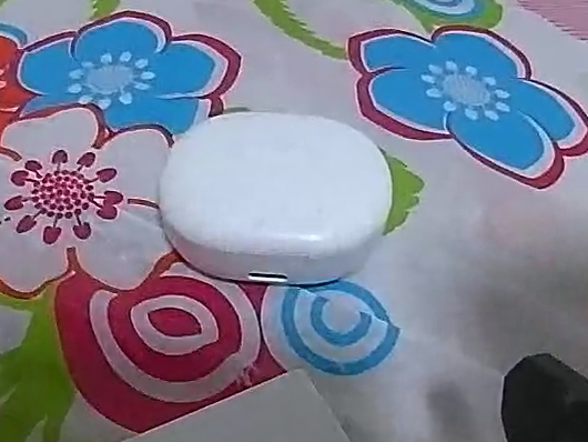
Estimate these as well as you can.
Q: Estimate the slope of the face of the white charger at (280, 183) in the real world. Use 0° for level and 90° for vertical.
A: 6 deg
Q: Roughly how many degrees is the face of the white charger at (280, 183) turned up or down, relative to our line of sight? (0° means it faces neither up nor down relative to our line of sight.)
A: 40 deg up
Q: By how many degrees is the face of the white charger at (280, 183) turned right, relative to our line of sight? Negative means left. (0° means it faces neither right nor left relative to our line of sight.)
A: 2
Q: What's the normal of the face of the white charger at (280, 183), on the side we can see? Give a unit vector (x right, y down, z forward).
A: [0.05, -0.60, -0.80]
